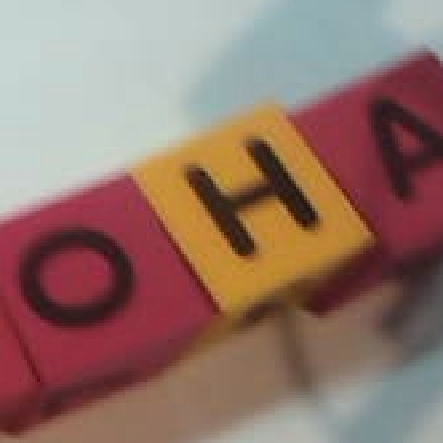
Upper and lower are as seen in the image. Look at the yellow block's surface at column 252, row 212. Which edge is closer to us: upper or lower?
The lower edge.

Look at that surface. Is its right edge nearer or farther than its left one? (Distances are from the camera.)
Farther.

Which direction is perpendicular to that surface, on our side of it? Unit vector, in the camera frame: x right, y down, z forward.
(0.26, -0.44, -0.86)

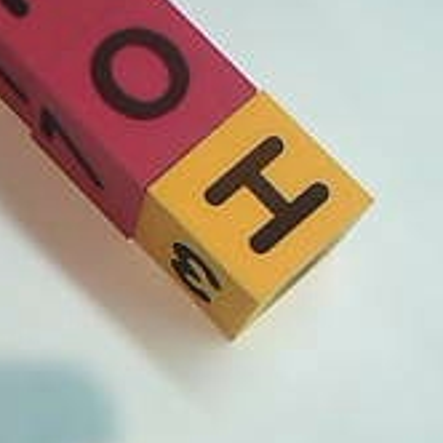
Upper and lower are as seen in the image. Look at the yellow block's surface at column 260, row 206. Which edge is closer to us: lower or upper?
The lower edge.

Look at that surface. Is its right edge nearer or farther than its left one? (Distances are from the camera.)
Farther.

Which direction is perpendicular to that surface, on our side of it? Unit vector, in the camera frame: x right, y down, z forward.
(0.15, -0.29, -0.94)

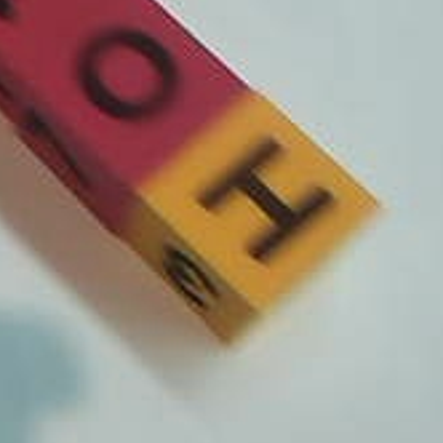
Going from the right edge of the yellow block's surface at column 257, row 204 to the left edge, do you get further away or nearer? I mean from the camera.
Nearer.

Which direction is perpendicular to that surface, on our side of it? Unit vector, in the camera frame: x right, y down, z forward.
(0.16, -0.25, -0.96)

